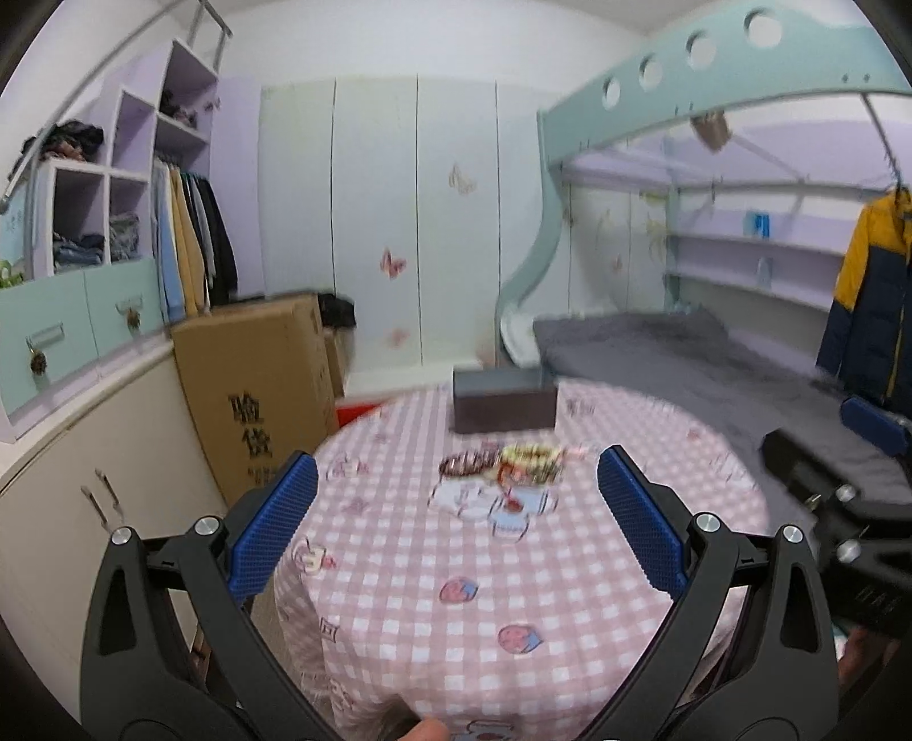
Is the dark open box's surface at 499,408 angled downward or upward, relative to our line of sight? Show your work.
Normal (right, down, forward): (0.03, 0.33, -0.94)
Result: Downward.
